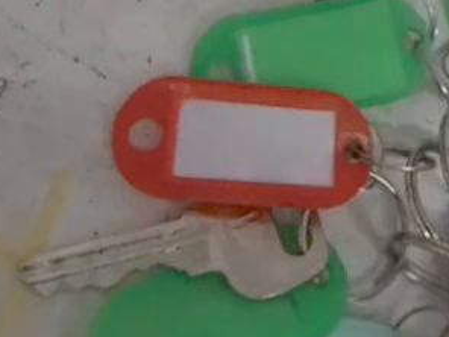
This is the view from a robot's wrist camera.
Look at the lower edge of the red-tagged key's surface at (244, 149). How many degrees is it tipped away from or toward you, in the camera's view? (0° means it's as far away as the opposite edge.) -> 8 degrees toward
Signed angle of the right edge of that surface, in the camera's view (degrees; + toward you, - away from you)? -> -6
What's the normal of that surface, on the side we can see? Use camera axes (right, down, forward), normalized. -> [0.08, -0.12, -0.99]
